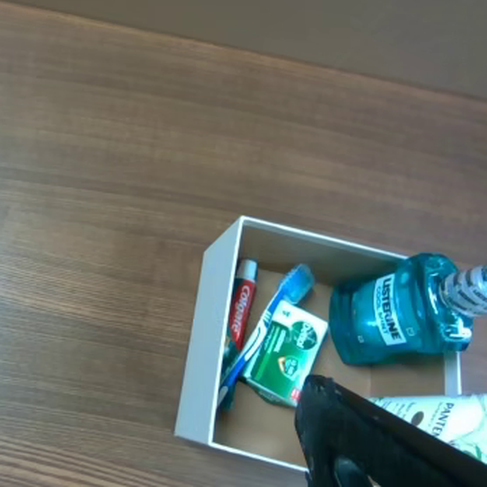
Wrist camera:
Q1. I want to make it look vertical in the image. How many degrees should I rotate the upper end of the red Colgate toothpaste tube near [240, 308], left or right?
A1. Turn it left by 11 deg

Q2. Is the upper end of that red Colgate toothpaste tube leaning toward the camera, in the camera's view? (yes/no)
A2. No

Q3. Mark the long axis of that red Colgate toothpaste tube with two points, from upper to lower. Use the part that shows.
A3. [250, 260] and [230, 357]

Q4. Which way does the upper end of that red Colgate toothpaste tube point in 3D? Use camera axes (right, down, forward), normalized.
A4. (0.18, -0.91, 0.38)

